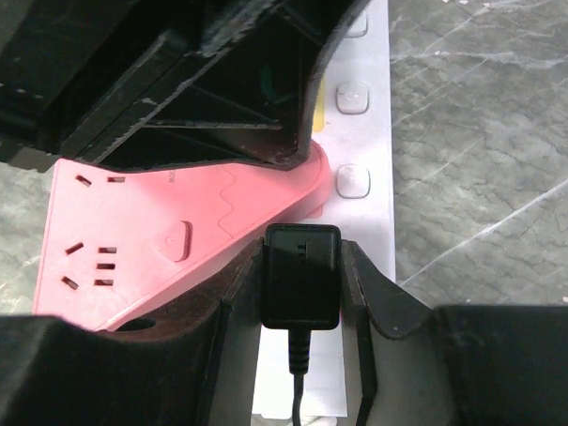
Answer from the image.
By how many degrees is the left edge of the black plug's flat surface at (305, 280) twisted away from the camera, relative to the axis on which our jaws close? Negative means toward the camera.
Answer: -1
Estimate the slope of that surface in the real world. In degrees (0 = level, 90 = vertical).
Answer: 5°
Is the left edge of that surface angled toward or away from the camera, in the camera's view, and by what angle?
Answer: away from the camera by 1°
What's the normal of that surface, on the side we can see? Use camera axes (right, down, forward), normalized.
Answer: x=-0.08, y=-0.19, z=-0.98
